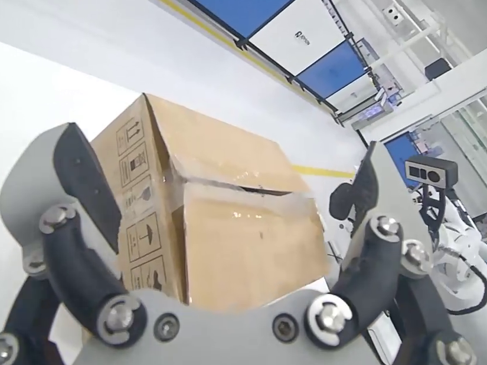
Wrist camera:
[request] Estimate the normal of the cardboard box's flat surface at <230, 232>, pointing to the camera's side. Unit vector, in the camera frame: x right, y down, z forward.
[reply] x=0.77, y=-0.36, z=-0.53
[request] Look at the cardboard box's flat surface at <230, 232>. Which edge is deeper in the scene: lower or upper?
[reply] Upper
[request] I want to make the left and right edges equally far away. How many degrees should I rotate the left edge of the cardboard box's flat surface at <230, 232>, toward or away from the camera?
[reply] Turn it 50 degrees away from the camera
